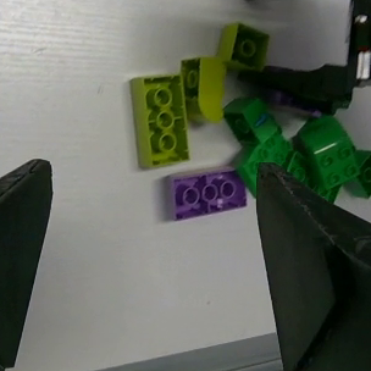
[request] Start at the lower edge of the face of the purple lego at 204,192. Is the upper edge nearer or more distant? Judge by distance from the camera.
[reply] Nearer
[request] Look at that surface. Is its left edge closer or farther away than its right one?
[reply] Closer
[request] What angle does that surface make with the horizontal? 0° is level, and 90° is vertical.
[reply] 0 degrees
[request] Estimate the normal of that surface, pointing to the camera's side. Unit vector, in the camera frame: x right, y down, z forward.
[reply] x=0.48, y=0.15, z=-0.87
